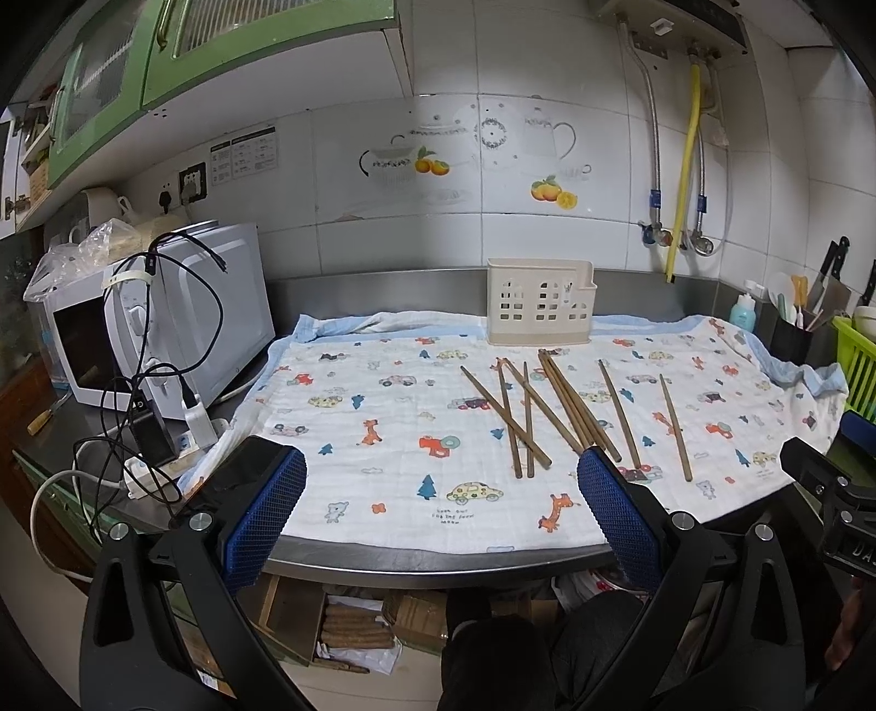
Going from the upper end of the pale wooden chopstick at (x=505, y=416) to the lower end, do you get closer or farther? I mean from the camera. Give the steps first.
Ends: lower (x=550, y=466); upper (x=460, y=366)
Axis, upper to lower (right, down, forward): x=0.33, y=0.41, z=-0.85
Result: Closer
